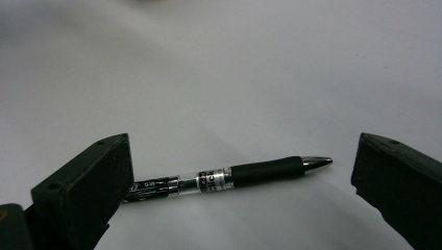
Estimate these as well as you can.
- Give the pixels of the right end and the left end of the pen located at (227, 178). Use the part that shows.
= (332, 161) and (123, 194)
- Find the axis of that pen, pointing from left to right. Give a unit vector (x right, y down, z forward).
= (0.98, -0.17, -0.08)
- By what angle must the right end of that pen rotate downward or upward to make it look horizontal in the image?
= turn it down by 9 deg
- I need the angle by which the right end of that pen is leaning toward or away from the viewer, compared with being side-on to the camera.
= toward by 6 deg
